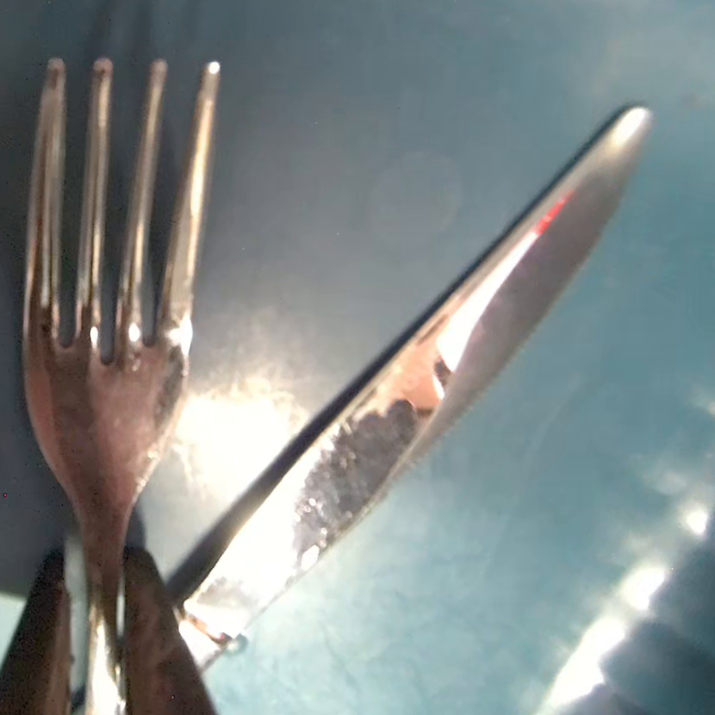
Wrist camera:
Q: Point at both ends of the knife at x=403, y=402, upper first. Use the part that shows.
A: x=670, y=121 and x=180, y=638
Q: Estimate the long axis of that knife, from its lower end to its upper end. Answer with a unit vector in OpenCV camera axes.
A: x=0.67, y=-0.74, z=-0.09
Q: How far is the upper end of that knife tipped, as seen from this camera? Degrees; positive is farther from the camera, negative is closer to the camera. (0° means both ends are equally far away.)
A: -7
